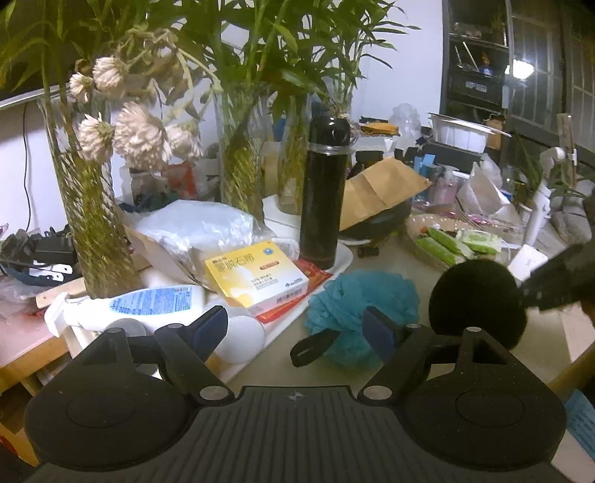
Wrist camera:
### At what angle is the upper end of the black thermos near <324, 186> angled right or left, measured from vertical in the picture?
7° right.

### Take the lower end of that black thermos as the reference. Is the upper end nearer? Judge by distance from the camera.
Yes.

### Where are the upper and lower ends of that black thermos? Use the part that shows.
<333, 104> and <314, 269>

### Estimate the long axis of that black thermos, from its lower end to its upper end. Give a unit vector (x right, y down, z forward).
[0.09, -0.90, -0.43]

